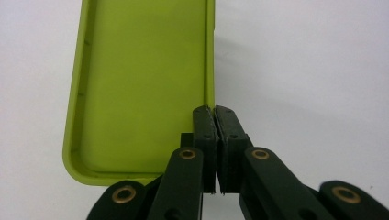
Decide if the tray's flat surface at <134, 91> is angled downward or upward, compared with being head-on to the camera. up
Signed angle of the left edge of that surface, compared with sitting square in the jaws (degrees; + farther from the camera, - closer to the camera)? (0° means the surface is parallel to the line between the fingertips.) 0
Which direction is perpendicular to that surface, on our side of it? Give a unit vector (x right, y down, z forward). x=0.02, y=-0.08, z=-1.00
